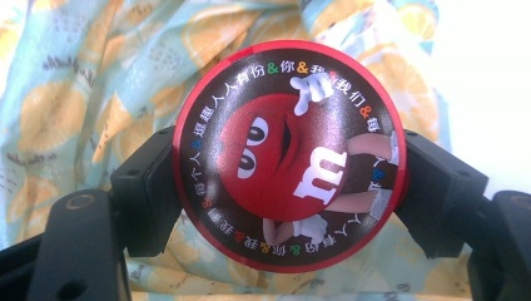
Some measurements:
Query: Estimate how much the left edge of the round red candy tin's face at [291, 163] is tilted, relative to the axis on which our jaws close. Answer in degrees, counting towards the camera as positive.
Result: -6
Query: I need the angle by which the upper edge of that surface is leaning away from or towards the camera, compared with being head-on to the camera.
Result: 12 degrees towards
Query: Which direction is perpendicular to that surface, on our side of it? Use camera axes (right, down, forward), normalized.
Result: [-0.10, 0.17, -0.98]
